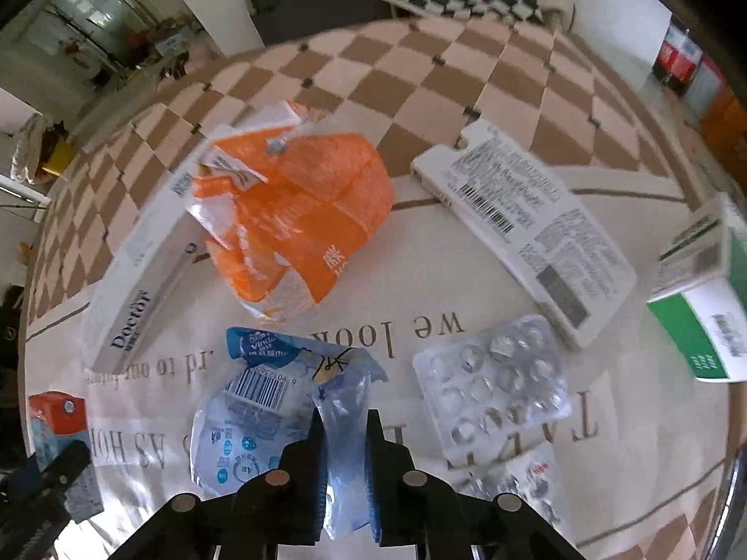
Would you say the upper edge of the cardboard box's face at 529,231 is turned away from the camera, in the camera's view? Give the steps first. Normal (right, down, forward): x=-0.14, y=-0.29, z=-0.94
Result: Yes.
